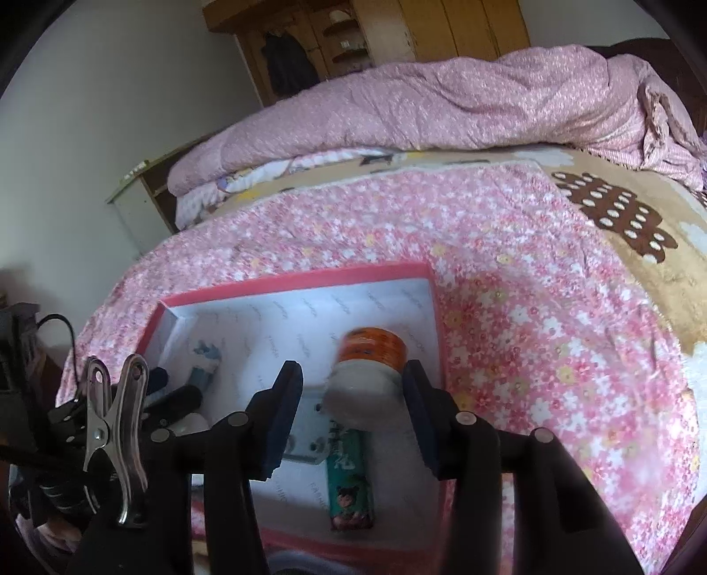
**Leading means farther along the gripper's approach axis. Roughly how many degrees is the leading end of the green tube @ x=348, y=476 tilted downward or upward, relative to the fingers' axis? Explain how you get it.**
Ends: upper x=345, y=420; lower x=351, y=530
Axis, lower to upper (right, down, forward): x=-0.06, y=-0.78, z=0.63
Fingers: x=0.00, y=-0.22, z=0.98
Result: 38 degrees upward.

